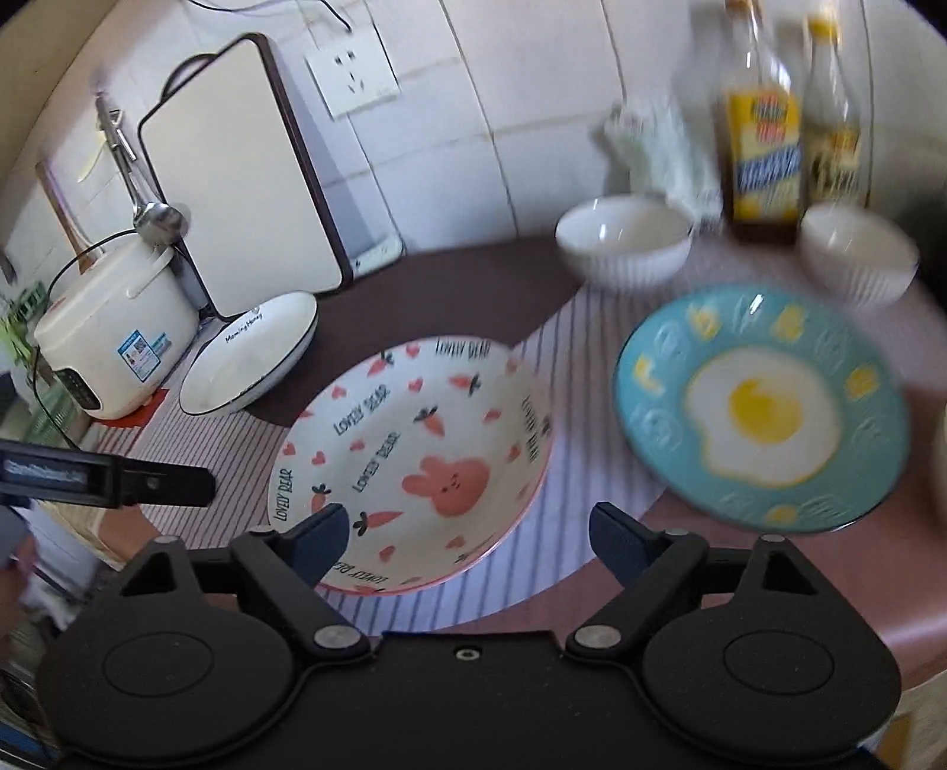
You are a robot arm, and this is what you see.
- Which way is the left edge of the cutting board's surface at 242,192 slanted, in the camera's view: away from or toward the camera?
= Away
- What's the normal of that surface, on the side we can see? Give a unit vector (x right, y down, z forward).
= x=-0.23, y=0.61, z=-0.76
